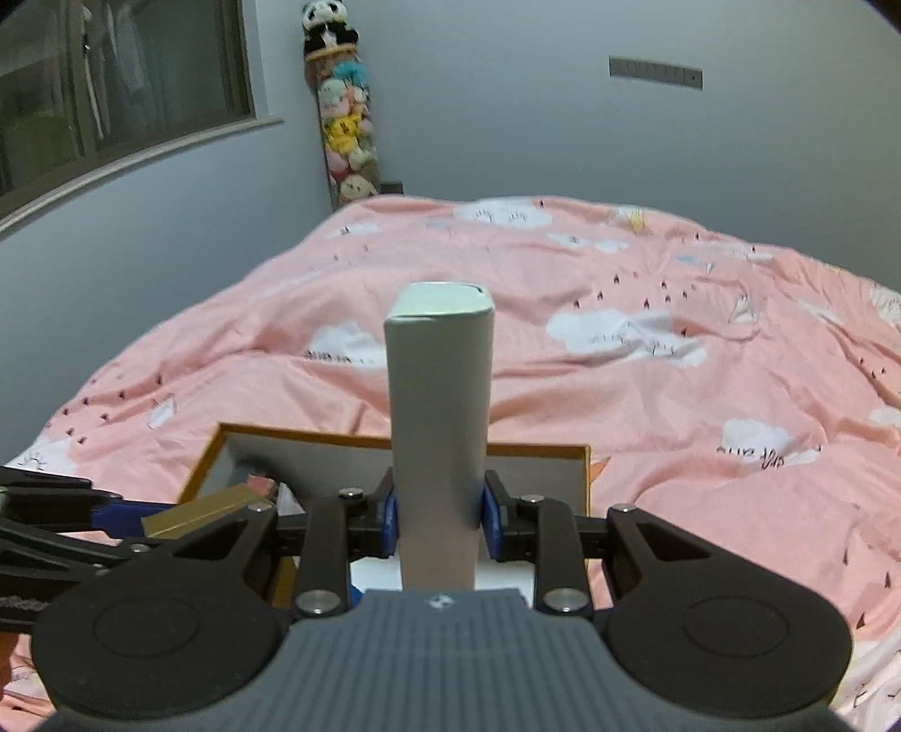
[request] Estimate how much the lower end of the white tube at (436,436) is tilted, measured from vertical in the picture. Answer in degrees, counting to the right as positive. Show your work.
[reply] Ends: lower (437,589); upper (436,282)
Result: 0
